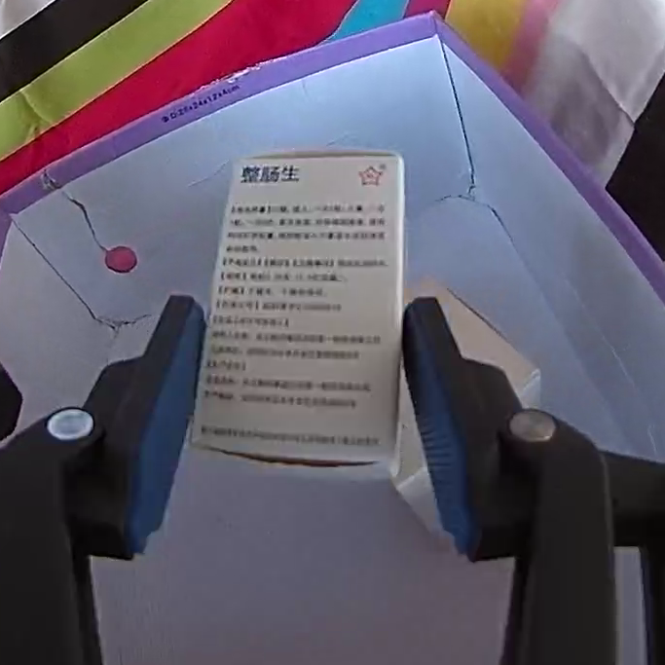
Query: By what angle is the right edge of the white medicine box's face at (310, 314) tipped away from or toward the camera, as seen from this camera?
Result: 8° toward
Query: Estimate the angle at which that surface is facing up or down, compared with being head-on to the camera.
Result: 19° up
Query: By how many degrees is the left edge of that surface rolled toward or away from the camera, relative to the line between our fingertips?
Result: 8° away
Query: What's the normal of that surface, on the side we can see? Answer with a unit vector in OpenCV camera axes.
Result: [-0.09, -0.29, -0.95]
